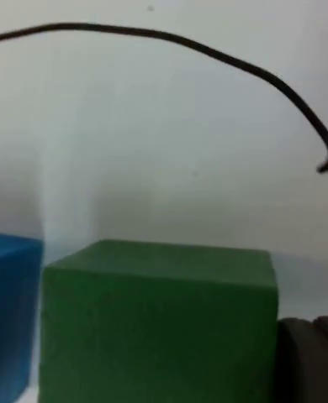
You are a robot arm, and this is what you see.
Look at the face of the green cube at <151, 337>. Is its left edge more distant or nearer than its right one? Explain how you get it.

Normal (right, down, forward): [-0.14, -0.04, -0.99]
Result: more distant

